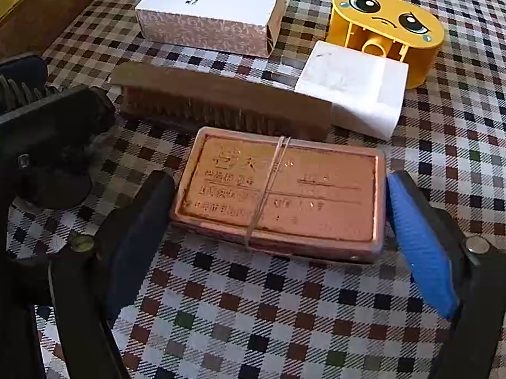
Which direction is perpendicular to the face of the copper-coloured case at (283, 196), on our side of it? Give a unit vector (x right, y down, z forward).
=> (-0.12, -0.42, -0.90)
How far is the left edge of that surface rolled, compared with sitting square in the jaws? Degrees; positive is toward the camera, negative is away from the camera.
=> -4
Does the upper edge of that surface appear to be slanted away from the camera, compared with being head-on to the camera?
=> Yep.
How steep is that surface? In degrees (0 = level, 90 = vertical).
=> 6°.
